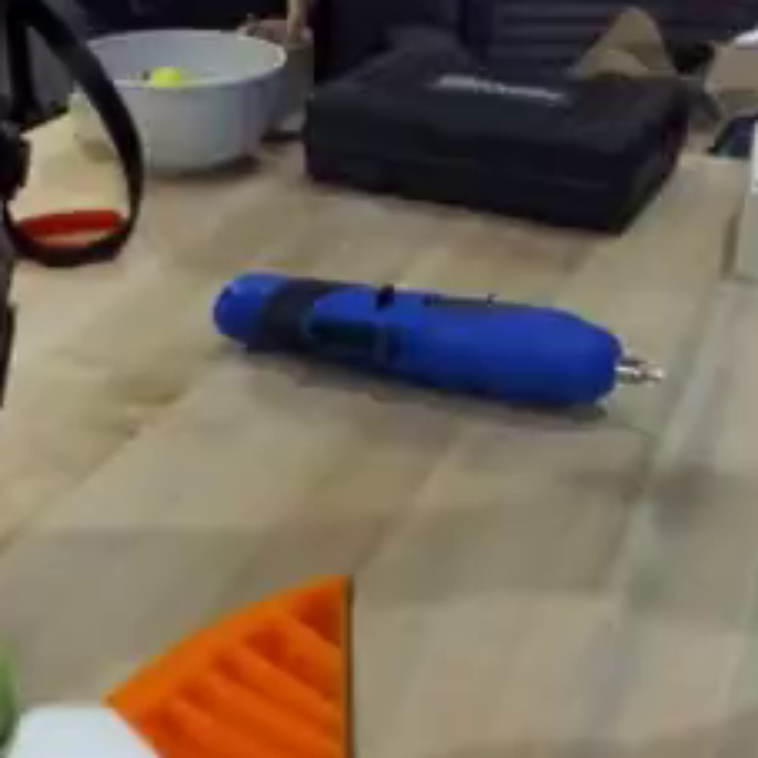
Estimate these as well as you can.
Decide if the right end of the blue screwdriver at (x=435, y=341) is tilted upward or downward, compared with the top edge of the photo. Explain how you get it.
Ends: right (x=659, y=378); left (x=215, y=305)
Result: Downward
